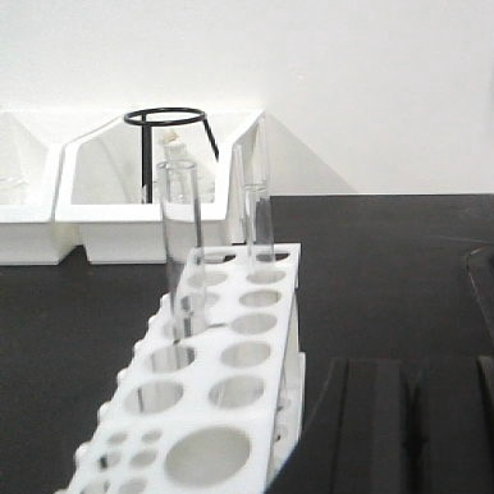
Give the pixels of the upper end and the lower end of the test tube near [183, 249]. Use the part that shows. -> [174, 159] and [191, 339]
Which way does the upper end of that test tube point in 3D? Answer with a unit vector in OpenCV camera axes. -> (-0.05, -0.93, -0.37)
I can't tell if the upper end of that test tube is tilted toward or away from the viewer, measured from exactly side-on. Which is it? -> Toward
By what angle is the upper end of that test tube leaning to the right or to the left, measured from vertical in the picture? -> 5° left
